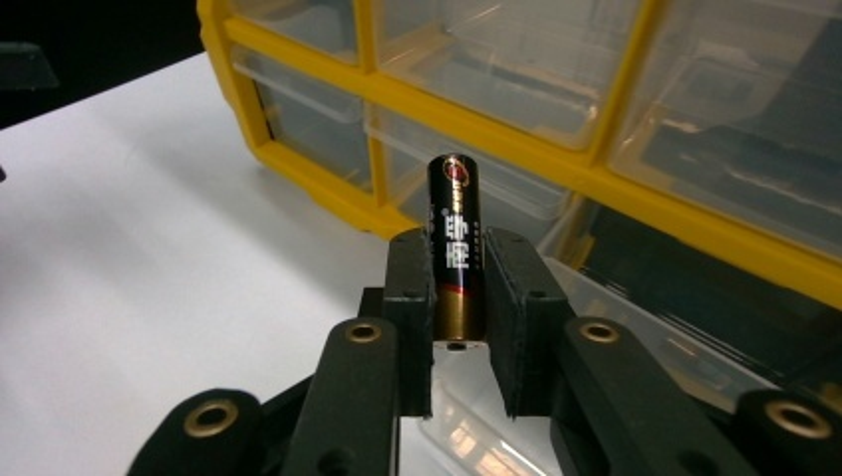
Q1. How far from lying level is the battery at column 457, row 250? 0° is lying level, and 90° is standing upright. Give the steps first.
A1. Ends: lower column 463, row 347; upper column 452, row 153
Axis, upper to lower (right, down, forward): (0.03, 0.97, -0.25)
Up: (-0.02, -0.66, -0.75)
Result: 27 degrees.

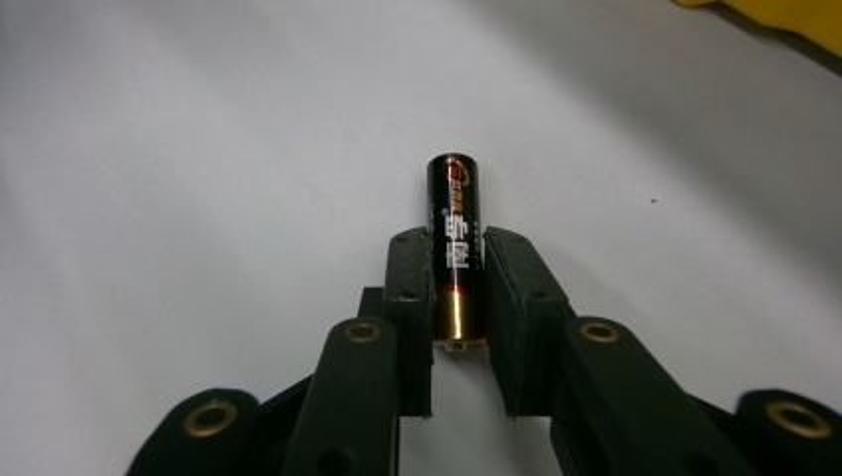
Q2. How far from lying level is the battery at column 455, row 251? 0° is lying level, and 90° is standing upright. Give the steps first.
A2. Ends: upper column 455, row 153; lower column 456, row 349
Axis, lower to upper (right, down, forward): (0.03, -0.91, 0.41)
Up: (-0.06, -0.39, -0.92)
Result: 1 degree.

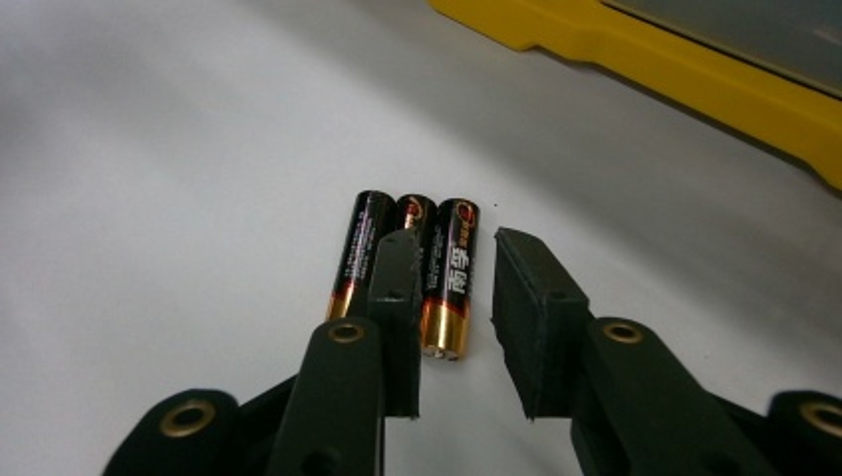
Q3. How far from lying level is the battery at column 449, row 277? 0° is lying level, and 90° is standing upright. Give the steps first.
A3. Ends: upper column 459, row 198; lower column 439, row 358
Axis, lower to upper (right, down, forward): (0.15, -0.88, 0.45)
Up: (-0.11, -0.46, -0.88)
Result: 0 degrees.

